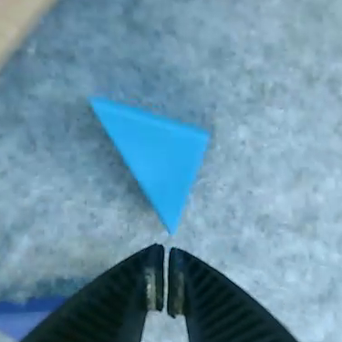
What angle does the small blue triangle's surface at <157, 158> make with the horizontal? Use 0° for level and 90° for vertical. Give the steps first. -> Normal (right, down, forward): (0.03, 0.31, -0.95)
Up: (0.00, 0.32, -0.95)
Result: 2°
